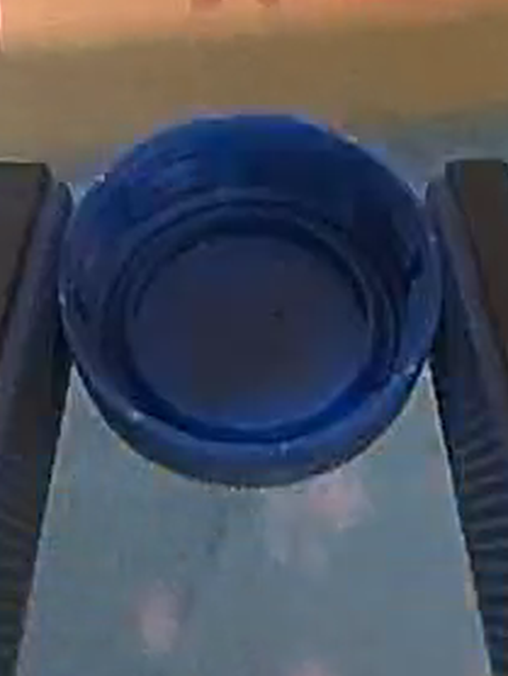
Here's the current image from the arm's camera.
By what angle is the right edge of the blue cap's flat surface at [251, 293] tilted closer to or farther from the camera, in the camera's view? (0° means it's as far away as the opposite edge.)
Farther from the camera by 5°
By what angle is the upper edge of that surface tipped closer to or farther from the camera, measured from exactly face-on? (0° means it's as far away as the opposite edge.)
Farther from the camera by 3°
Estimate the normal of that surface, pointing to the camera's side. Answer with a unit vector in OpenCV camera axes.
[0.08, -0.02, -1.00]
